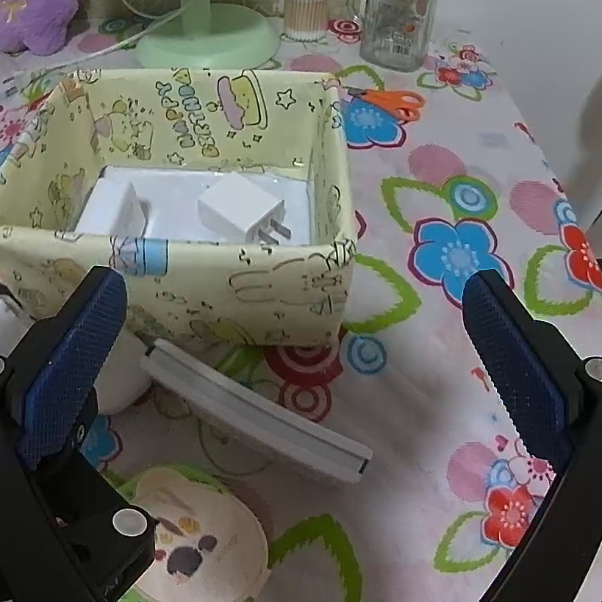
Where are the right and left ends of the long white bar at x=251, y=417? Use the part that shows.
x=365, y=472 and x=144, y=351
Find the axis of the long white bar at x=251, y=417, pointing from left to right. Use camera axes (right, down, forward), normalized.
x=0.88, y=0.42, z=-0.22
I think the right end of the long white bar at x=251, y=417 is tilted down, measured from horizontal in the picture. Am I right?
yes
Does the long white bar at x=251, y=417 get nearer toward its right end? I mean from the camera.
yes
